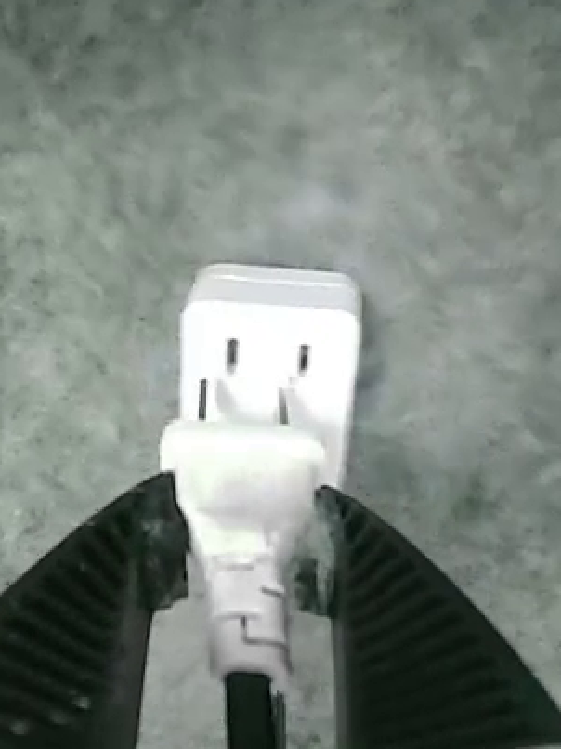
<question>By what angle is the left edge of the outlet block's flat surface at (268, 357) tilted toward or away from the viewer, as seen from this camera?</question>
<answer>Toward the viewer by 2°.</answer>
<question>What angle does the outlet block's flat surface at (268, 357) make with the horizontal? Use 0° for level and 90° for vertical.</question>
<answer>7°.</answer>
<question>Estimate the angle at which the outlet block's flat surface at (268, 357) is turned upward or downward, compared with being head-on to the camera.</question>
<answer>Downward by 19°.</answer>
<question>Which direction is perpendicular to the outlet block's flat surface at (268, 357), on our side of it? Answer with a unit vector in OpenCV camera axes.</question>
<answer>[0.05, 0.35, -0.94]</answer>
